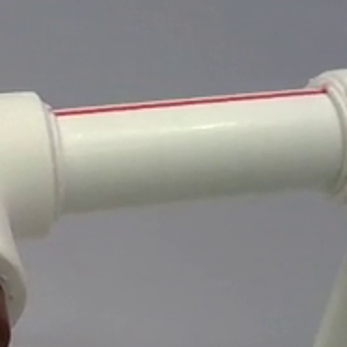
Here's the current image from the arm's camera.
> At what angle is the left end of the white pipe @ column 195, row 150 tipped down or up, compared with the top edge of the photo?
5 degrees down
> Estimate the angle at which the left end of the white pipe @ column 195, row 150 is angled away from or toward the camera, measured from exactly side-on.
24 degrees toward
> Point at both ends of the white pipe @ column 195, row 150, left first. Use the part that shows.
column 55, row 163 and column 344, row 136
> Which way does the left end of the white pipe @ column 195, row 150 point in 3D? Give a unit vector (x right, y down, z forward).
x=-0.92, y=0.07, z=-0.37
